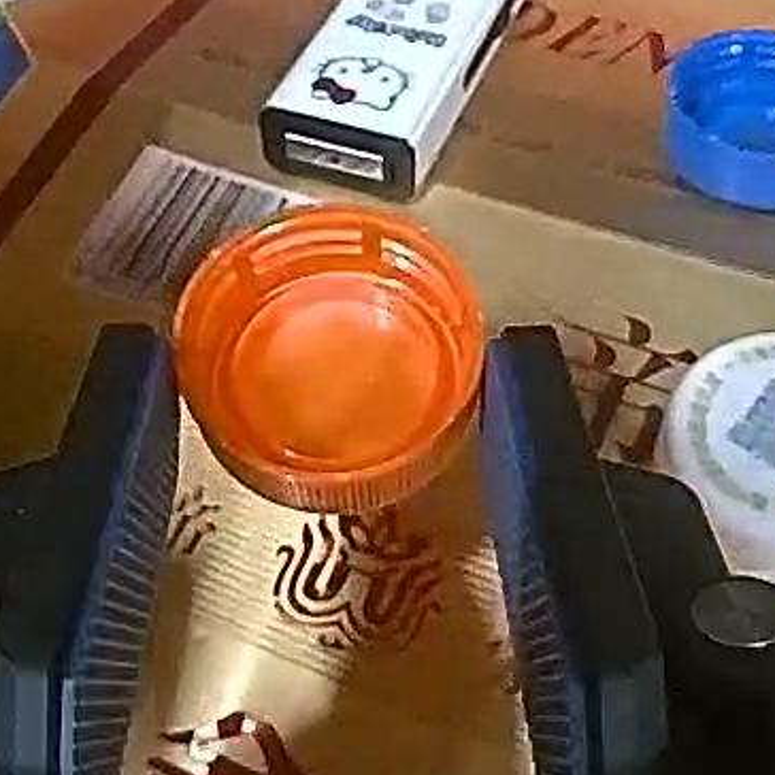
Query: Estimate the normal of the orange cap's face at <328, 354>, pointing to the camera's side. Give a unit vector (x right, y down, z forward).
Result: x=-0.10, y=-0.26, z=-0.96
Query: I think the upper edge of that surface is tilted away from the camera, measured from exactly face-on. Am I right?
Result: yes
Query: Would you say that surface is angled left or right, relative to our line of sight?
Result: left
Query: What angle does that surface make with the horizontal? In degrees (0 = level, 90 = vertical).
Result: 19 degrees
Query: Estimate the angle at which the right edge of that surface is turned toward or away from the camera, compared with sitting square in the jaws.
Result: 8 degrees toward
